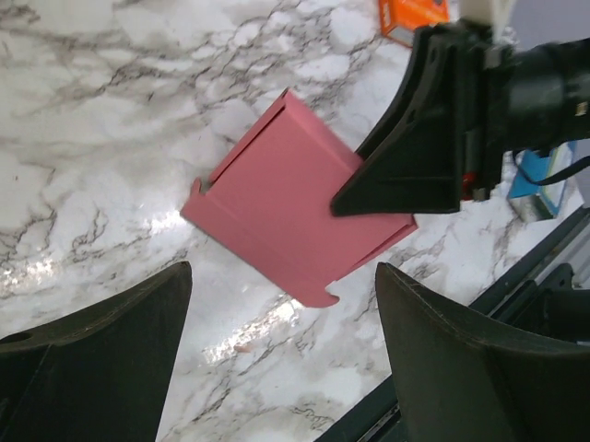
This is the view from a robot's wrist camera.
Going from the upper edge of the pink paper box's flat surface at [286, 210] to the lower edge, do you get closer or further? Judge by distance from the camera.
Further.
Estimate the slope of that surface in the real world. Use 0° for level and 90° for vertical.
52°.
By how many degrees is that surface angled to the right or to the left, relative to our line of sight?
To the left by 4°.
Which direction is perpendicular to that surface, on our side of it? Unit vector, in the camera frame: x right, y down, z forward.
(-0.04, 0.49, -0.87)
